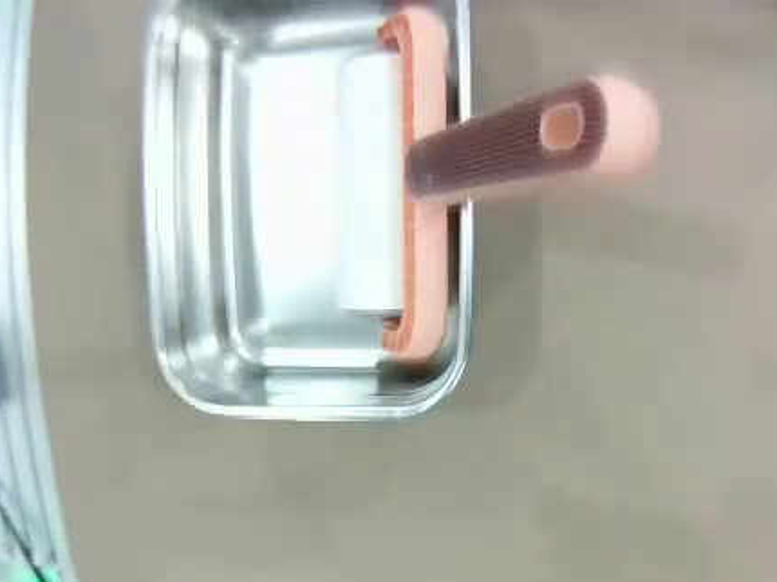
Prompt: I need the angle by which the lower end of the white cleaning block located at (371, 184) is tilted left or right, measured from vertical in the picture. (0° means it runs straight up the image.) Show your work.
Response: Ends: lower (372, 315); upper (371, 53)
Result: 0°

